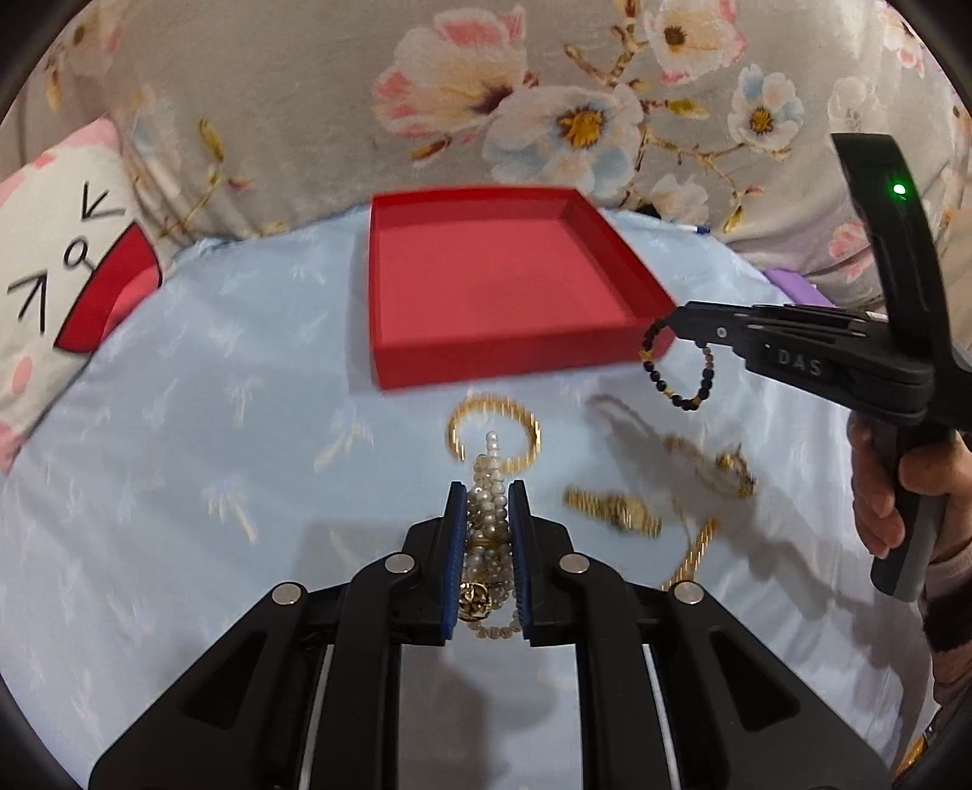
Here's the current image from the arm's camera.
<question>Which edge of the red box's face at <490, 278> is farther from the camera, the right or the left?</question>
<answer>the right edge</answer>
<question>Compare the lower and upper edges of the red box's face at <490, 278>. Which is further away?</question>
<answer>the upper edge</answer>
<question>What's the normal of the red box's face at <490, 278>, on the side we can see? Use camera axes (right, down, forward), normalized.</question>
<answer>[0.08, -0.57, -0.82]</answer>
